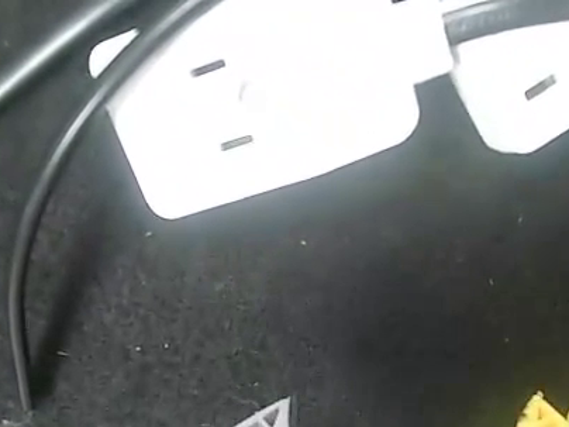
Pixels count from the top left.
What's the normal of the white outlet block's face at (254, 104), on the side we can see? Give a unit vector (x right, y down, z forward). [-0.19, 0.20, -0.96]
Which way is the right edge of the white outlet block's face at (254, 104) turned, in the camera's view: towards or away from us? towards
